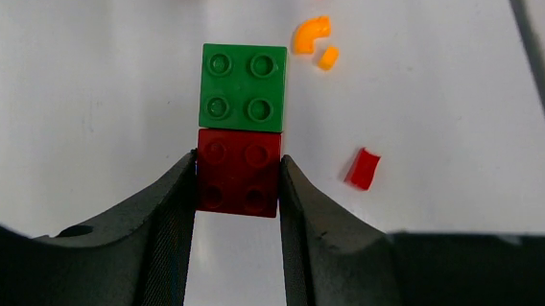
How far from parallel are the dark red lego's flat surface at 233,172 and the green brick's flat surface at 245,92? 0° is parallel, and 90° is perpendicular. 3 deg
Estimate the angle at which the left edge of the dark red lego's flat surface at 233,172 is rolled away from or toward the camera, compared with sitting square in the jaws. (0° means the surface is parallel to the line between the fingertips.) 6 deg away
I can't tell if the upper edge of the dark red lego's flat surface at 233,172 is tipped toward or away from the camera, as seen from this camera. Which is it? Toward
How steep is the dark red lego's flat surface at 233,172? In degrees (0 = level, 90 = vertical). 19 deg
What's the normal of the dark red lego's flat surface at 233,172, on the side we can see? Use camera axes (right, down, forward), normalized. (-0.07, 0.16, -0.99)
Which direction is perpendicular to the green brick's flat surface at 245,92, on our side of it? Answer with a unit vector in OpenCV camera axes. (-0.09, 0.11, -0.99)
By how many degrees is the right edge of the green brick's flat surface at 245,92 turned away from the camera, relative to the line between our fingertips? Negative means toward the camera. -8
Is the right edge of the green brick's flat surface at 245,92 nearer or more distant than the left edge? Nearer
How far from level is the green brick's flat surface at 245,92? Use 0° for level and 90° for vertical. 17 deg
